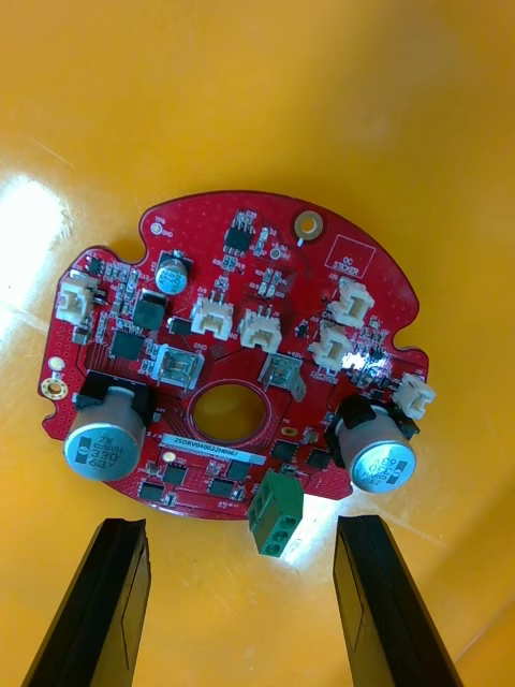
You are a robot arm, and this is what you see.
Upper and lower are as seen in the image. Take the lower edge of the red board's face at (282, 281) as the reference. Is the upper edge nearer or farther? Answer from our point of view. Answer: Nearer.
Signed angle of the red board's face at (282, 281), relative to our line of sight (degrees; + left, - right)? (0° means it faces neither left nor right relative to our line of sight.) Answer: -9
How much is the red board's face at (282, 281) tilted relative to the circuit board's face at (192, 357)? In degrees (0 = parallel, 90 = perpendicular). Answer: 1°.
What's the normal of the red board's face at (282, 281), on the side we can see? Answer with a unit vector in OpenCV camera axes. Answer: x=0.10, y=0.43, z=-0.90
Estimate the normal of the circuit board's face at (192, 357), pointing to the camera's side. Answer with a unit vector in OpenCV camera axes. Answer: x=0.10, y=0.44, z=-0.89
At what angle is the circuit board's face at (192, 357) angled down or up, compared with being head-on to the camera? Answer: 28° down.
